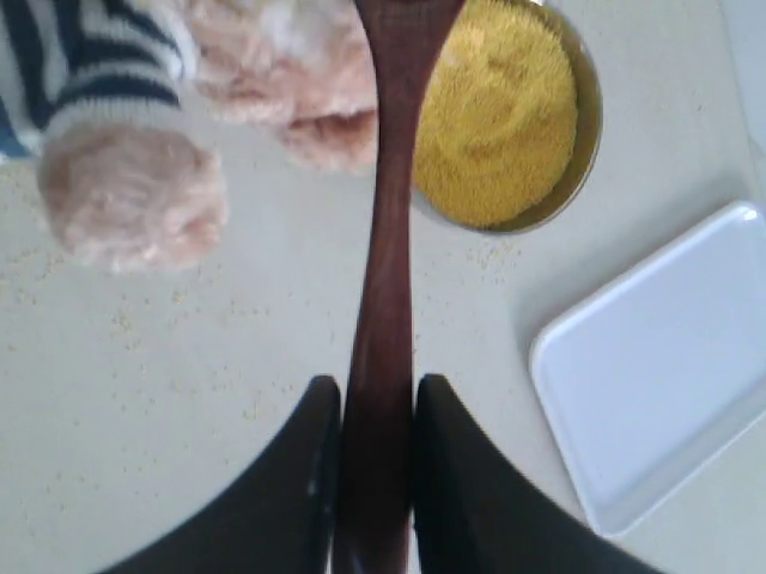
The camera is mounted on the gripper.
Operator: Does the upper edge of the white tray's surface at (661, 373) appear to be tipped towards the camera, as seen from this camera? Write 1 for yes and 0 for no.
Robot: 1
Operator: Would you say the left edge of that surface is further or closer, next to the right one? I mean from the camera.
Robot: Closer
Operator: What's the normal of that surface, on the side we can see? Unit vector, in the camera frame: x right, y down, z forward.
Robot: x=0.41, y=0.13, z=-0.90
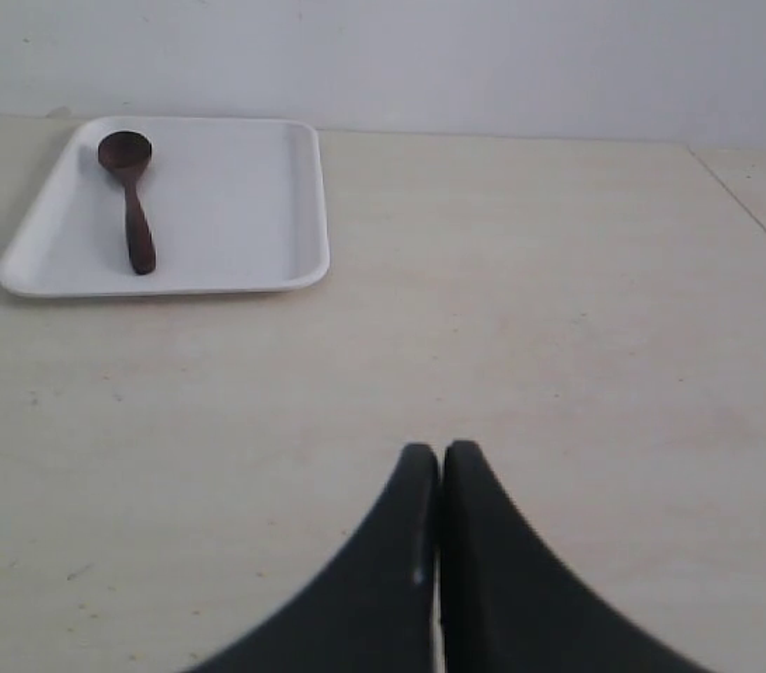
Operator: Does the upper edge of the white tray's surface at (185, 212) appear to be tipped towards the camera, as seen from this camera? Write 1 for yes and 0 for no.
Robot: 0
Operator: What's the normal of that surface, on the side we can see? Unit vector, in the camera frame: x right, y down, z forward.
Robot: x=0.04, y=-0.77, z=-0.64
